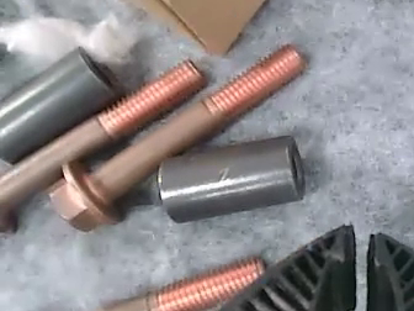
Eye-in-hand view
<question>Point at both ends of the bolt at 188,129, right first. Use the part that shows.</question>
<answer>301,56 and 58,213</answer>
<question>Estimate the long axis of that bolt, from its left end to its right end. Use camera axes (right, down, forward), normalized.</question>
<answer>(0.81, -0.57, -0.14)</answer>
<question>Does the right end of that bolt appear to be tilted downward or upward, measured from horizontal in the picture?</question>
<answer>up</answer>
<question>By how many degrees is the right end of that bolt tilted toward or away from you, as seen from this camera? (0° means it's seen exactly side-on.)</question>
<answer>8° toward</answer>
